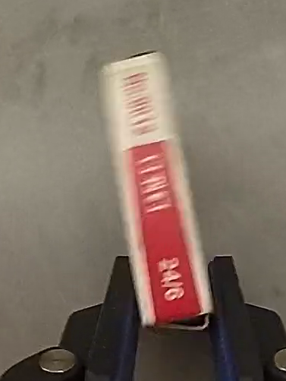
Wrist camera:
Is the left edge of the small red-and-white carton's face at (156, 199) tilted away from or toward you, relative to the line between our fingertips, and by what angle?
7° away from me
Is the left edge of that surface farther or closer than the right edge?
Farther
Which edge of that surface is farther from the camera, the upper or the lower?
The upper edge
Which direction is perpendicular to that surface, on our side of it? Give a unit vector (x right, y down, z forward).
[-0.17, -0.32, -0.93]
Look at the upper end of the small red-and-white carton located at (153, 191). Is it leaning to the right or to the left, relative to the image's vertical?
To the left
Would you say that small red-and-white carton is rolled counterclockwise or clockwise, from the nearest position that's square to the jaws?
Counterclockwise
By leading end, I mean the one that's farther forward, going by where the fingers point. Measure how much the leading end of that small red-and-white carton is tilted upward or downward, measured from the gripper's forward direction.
50° upward
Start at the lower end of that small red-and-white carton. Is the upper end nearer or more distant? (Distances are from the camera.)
More distant
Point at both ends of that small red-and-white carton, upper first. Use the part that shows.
(129, 57) and (178, 324)
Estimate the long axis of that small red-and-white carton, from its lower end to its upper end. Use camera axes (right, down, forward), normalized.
[-0.16, -0.92, 0.35]
